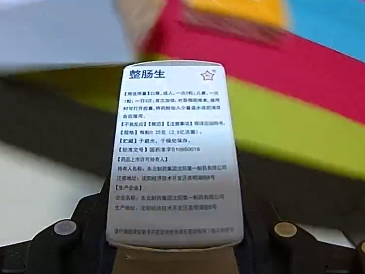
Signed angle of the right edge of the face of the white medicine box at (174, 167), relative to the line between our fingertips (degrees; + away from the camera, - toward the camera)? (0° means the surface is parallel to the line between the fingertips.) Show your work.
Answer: Normal (right, down, forward): [0.01, -0.52, -0.86]
Line between the fingertips: [1.00, 0.00, 0.04]
Result: -2
